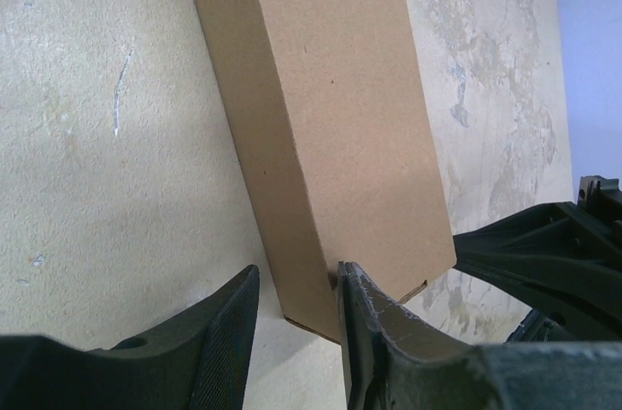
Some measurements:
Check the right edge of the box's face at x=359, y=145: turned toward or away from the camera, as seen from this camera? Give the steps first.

Normal (right, down, forward): x=0.59, y=-0.02, z=-0.81
Result: Away.

